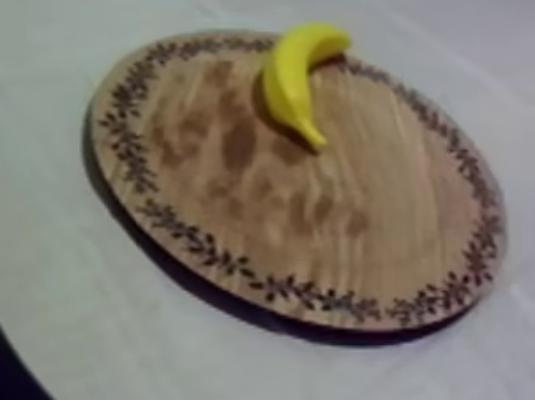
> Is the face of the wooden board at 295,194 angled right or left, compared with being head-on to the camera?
right
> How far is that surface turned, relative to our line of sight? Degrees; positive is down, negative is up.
-51
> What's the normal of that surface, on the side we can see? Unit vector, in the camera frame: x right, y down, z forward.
[0.22, -0.75, -0.63]
